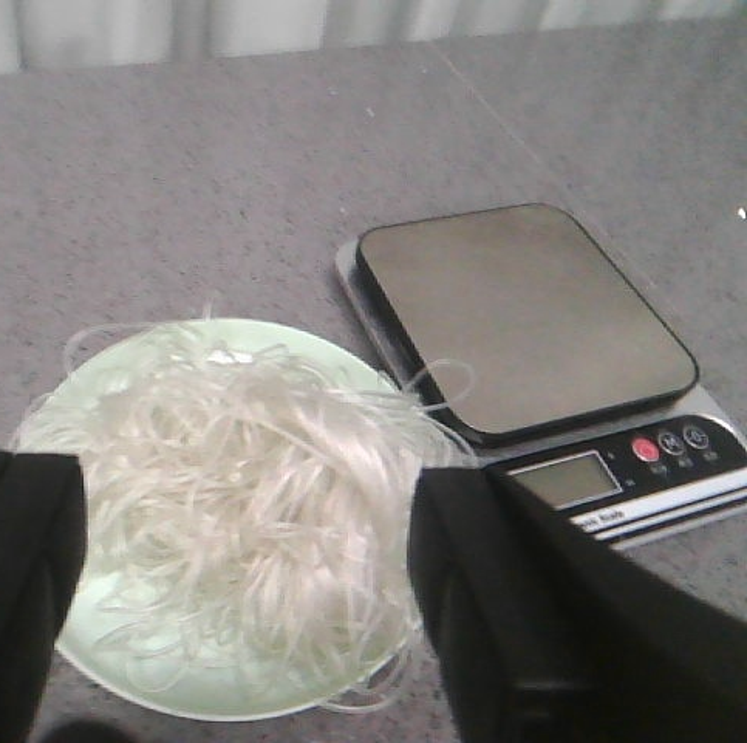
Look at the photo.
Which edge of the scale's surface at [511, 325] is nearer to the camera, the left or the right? The left edge.
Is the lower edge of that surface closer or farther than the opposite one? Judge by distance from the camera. Closer.
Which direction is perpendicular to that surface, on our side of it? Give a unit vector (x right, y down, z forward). (0.23, -0.62, -0.75)
